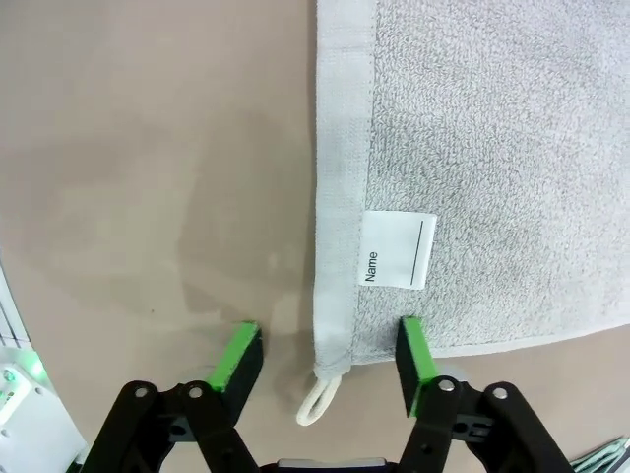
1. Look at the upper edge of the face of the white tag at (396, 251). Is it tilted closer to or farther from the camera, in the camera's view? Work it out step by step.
Normal (right, down, forward): (0.06, 0.38, -0.92)
Result: closer
